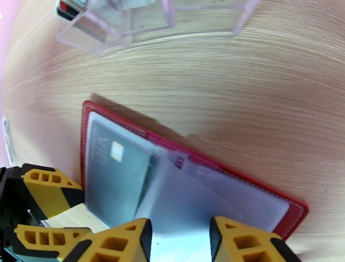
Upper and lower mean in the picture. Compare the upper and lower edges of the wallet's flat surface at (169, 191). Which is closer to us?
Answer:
the upper edge
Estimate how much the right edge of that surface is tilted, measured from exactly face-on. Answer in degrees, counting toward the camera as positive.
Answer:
26
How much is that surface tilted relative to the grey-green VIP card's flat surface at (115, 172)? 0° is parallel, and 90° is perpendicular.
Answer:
4°
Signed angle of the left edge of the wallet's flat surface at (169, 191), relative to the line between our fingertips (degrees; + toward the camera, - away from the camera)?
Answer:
-20
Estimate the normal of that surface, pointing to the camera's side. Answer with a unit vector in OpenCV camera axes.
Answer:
[-0.37, 0.18, -0.91]
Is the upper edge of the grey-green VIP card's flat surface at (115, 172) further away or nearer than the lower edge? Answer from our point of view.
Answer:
nearer
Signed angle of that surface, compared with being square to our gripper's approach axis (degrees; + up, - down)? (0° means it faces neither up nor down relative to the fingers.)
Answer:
14
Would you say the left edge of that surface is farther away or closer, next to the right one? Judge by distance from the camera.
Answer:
farther away
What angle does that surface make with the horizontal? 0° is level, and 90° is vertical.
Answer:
1°
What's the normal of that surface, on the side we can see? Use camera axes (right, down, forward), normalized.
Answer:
[-0.43, 0.19, -0.88]
